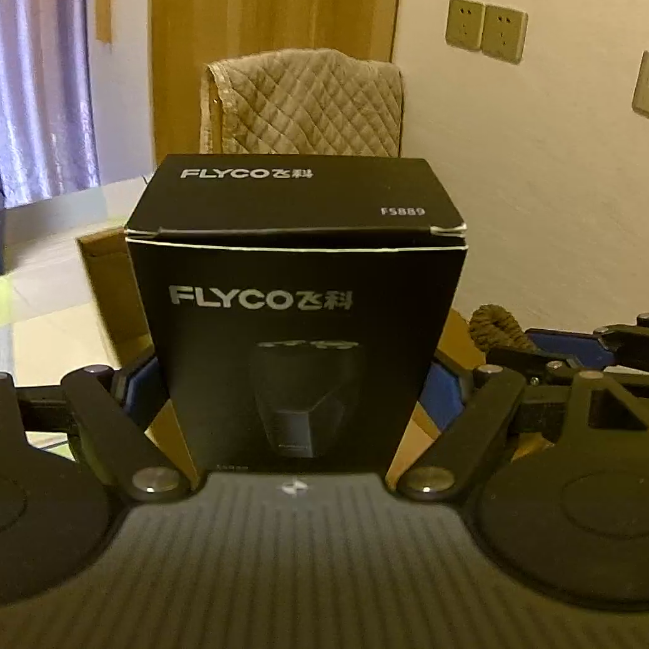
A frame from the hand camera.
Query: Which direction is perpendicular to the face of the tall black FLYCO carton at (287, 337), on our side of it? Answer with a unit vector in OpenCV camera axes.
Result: (0.05, 0.65, -0.76)
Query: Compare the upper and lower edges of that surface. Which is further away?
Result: lower
